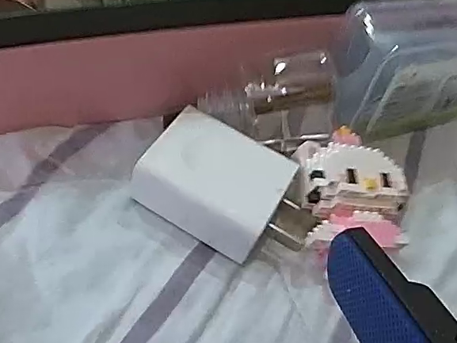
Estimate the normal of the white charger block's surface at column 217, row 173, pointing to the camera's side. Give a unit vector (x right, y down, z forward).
(0.20, -0.57, -0.79)
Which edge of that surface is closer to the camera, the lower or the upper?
Lower
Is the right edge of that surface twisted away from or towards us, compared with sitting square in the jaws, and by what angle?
1 degree away
